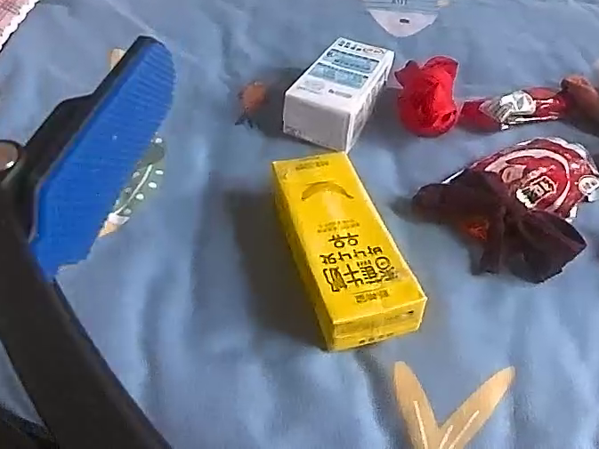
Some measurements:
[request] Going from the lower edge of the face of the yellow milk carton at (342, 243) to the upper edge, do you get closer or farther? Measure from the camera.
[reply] Farther
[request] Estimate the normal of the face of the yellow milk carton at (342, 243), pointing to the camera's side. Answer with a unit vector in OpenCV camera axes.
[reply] [0.01, -0.62, -0.78]
